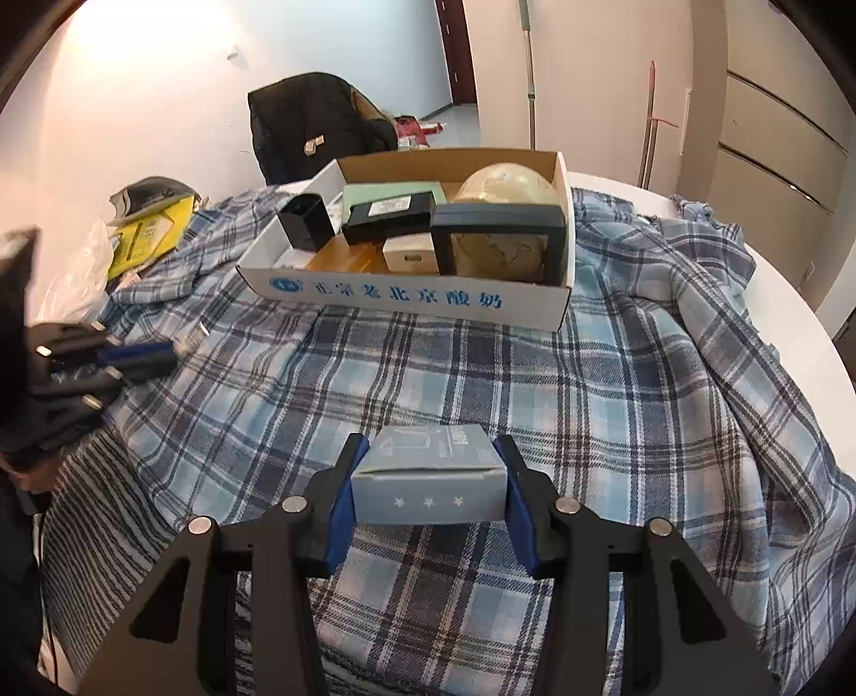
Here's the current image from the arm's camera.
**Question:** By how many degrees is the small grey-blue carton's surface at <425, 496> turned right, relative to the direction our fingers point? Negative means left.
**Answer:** -2

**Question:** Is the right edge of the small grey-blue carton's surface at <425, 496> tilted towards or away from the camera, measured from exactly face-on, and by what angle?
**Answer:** towards by 2°

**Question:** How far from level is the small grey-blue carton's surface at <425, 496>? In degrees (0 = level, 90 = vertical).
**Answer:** 39°

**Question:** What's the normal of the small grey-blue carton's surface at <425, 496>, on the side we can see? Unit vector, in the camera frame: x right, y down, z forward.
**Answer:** x=-0.03, y=0.03, z=-1.00

